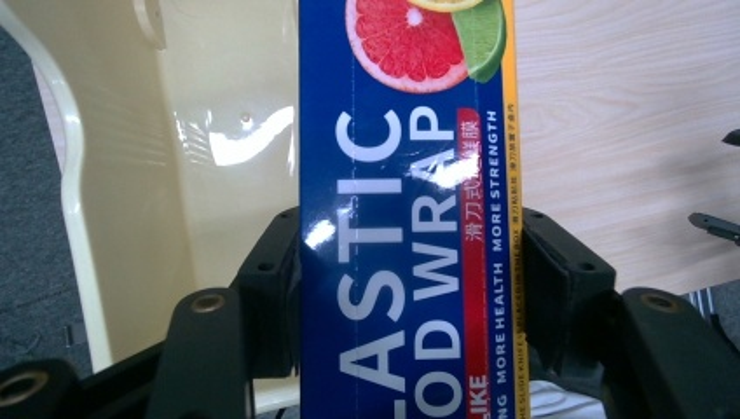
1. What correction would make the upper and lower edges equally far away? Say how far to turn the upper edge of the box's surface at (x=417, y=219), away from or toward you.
turn it toward me by 3 degrees
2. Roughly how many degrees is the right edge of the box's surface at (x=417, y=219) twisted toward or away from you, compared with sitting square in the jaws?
away from me by 3 degrees
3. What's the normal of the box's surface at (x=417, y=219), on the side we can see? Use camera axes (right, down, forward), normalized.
x=0.05, y=-0.07, z=-1.00
